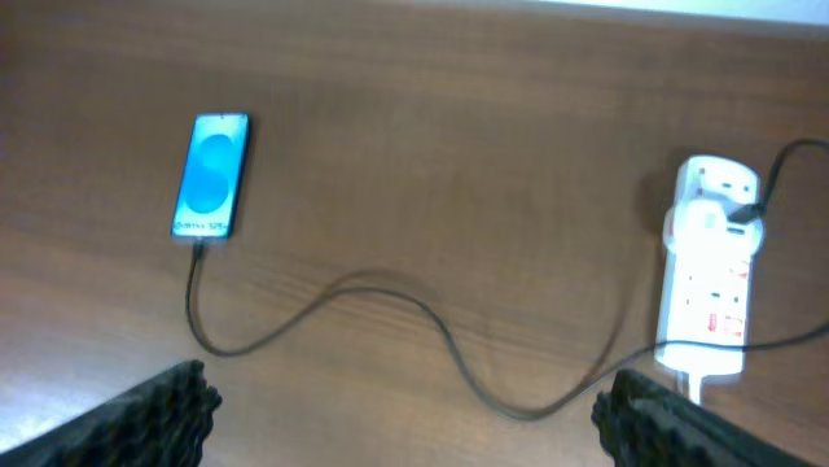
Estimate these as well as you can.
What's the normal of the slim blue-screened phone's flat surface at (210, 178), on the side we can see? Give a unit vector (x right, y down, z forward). x=-0.14, y=-0.26, z=-0.96
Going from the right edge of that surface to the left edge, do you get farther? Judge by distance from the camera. Yes.
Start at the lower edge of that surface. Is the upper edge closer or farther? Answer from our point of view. Farther.
